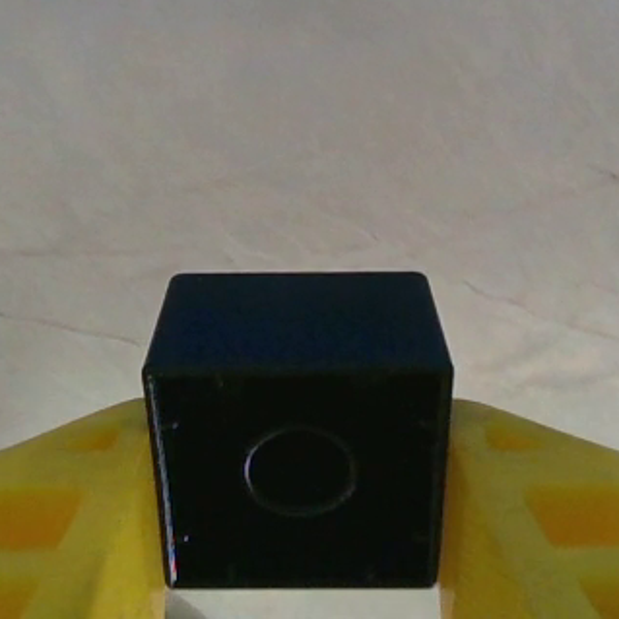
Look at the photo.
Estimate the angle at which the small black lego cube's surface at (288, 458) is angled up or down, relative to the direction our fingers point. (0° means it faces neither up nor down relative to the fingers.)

6° up

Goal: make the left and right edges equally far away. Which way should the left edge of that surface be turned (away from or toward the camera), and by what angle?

turn it 2° toward the camera

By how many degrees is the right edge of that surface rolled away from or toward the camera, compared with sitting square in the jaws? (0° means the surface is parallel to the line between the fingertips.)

1° toward the camera

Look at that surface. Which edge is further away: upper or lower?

the lower edge

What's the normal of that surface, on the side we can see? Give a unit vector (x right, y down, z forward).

x=0.00, y=0.52, z=-0.86

